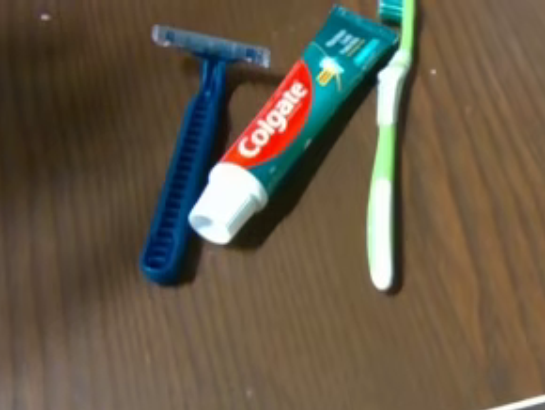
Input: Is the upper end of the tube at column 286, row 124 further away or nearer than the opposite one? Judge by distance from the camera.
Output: Further away
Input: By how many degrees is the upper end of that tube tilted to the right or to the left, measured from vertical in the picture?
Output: To the right by 38 deg
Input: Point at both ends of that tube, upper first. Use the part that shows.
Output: column 373, row 11 and column 200, row 236
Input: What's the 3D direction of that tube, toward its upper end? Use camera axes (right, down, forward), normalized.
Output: [0.46, -0.68, 0.57]
